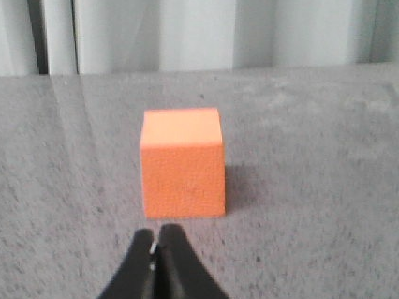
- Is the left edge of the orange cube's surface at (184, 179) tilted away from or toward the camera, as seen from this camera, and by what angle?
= 1° toward
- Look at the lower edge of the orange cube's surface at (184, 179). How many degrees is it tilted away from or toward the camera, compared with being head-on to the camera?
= 31° away
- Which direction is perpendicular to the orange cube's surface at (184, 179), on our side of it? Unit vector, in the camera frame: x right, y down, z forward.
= (0.04, 0.45, -0.89)
